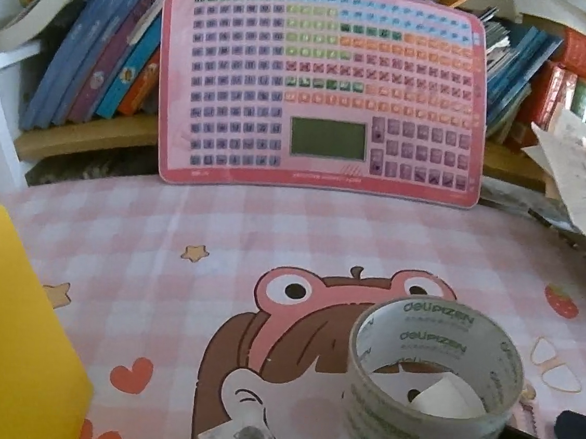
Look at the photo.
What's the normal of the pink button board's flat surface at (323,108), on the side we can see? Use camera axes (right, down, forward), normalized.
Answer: x=0.03, y=0.14, z=-0.99
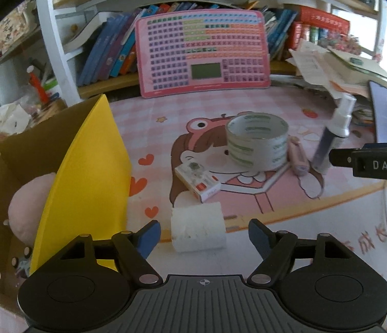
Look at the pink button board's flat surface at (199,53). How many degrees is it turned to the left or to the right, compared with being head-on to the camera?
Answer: 3 deg right.
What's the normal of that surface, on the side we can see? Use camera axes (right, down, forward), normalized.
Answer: x=0.03, y=0.37, z=-0.93
